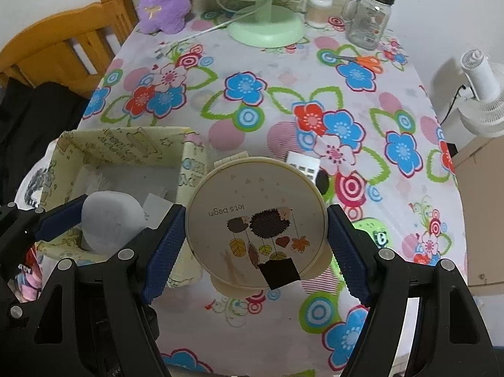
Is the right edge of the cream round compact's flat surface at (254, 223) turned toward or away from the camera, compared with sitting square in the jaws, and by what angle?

toward by 2°

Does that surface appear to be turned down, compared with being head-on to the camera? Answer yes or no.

yes

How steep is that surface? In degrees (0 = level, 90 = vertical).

26°

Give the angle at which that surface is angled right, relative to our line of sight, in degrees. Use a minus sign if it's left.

-3

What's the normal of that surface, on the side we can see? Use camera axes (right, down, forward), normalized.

(-0.06, 0.15, -0.99)

